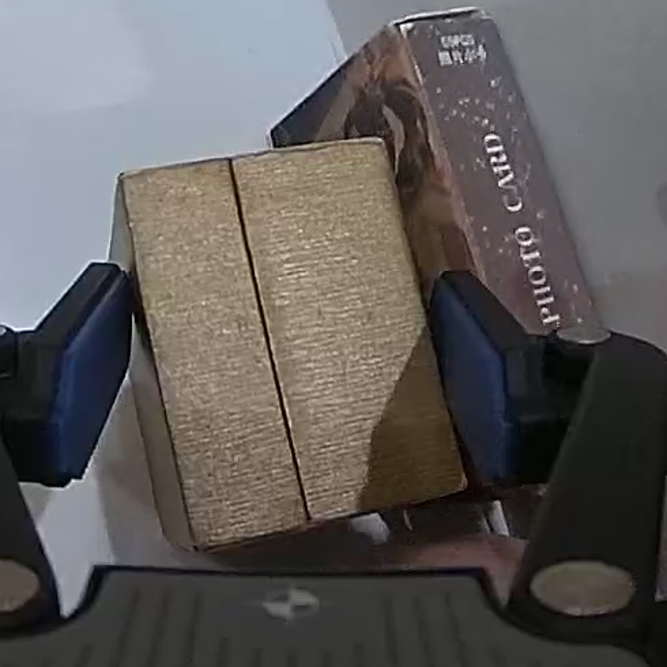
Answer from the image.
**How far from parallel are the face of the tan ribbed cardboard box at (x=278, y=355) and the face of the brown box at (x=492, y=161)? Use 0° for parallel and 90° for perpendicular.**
15 degrees

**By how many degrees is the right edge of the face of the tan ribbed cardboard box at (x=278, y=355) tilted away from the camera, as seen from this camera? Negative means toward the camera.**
8

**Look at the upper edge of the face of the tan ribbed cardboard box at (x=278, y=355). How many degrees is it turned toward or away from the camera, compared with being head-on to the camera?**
5 degrees away

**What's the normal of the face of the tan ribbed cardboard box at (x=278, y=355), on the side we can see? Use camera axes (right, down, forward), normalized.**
(0.19, -0.11, -0.97)

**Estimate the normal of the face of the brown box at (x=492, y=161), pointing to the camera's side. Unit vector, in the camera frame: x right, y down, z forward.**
(0.40, -0.23, -0.89)

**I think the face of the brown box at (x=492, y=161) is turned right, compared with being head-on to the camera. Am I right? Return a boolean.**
true

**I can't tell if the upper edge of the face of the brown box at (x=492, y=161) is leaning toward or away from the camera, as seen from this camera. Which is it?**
away

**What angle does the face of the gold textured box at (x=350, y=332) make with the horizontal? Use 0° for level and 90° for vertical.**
13 degrees

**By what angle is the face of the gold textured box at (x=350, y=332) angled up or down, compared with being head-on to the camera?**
7 degrees up

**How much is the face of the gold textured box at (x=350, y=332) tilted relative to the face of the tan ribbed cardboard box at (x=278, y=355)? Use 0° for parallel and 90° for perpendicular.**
1 degree

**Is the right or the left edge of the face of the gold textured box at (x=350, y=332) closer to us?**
left

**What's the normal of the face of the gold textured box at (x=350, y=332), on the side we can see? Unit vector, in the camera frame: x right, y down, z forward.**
(0.21, -0.11, -0.97)

